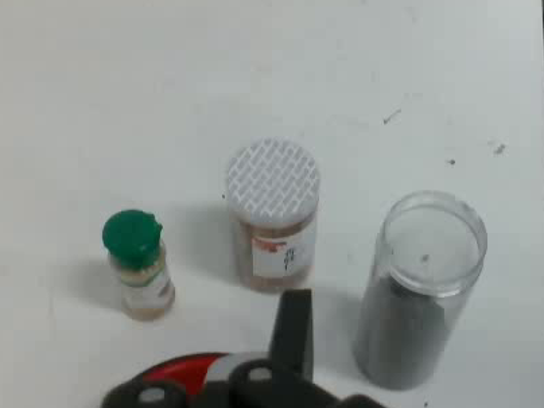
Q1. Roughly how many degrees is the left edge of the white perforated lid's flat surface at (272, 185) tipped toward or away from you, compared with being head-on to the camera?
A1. 0°

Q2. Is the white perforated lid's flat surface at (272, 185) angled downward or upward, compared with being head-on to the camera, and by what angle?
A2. 31° up

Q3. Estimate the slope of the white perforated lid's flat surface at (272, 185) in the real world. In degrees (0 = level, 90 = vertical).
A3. 2°

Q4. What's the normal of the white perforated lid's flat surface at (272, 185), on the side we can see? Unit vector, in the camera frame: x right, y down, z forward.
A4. (0.00, -0.50, -0.87)

